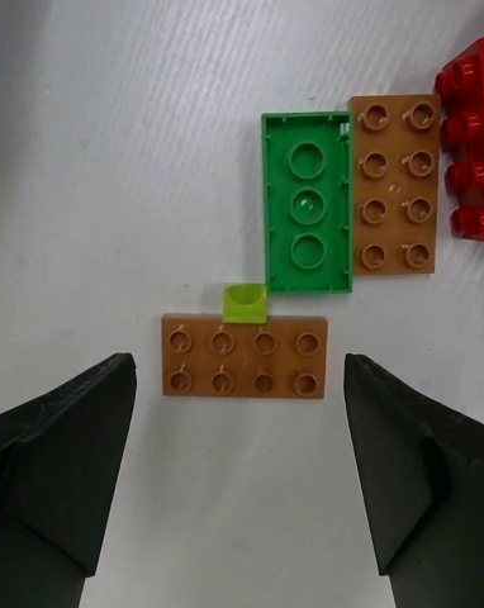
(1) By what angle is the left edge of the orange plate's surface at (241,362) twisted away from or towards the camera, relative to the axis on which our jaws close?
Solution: 1 degree away from the camera
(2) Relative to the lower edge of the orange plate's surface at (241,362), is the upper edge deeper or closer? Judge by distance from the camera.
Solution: Closer
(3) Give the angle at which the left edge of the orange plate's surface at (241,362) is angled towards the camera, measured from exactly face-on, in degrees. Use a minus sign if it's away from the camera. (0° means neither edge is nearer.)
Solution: -3
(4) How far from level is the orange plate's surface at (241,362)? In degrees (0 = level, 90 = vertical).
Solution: 1 degree
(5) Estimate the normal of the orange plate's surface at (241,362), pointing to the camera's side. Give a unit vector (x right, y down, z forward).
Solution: (-0.05, 0.18, -0.98)
